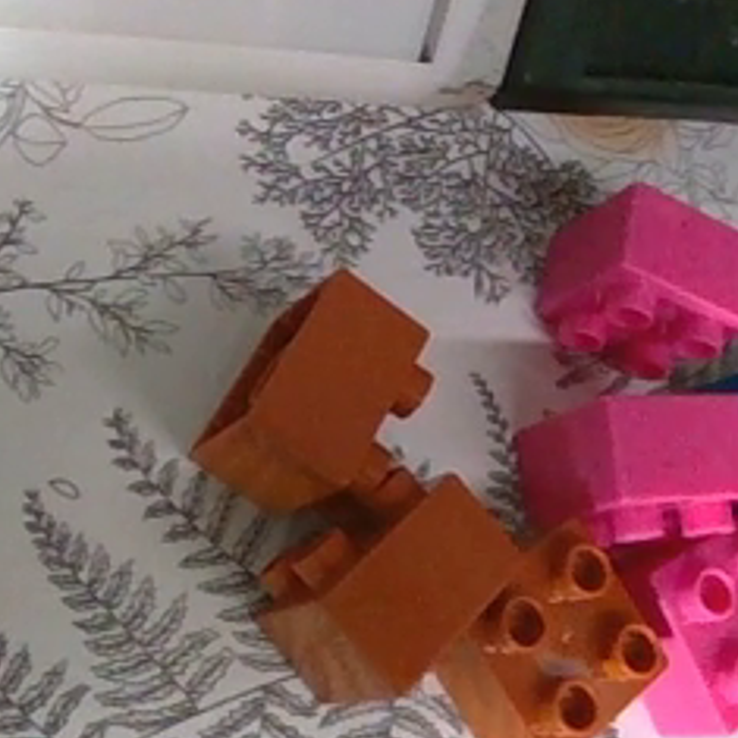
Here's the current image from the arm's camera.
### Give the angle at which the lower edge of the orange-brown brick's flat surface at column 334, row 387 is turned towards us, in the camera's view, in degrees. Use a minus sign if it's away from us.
15

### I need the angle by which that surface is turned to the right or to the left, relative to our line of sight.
23° right

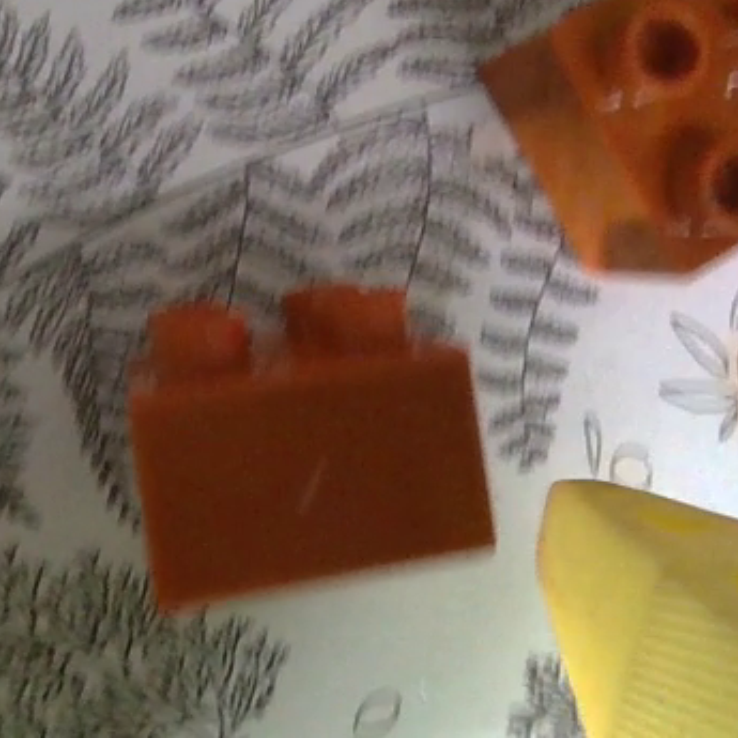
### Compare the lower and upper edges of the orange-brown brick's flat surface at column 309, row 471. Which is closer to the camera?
upper

